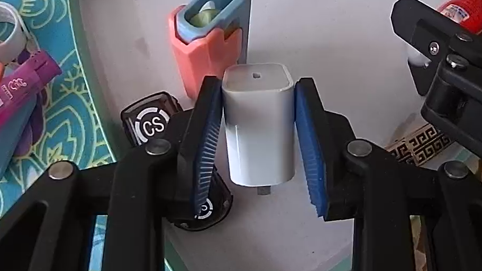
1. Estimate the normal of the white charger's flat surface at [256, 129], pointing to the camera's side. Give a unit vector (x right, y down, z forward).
(-0.06, 0.58, -0.81)
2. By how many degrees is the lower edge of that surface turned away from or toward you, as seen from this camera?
34° away
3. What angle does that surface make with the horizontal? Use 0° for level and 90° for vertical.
51°
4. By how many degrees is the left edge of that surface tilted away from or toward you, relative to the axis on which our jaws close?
2° away
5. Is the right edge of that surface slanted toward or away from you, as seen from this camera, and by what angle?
1° toward
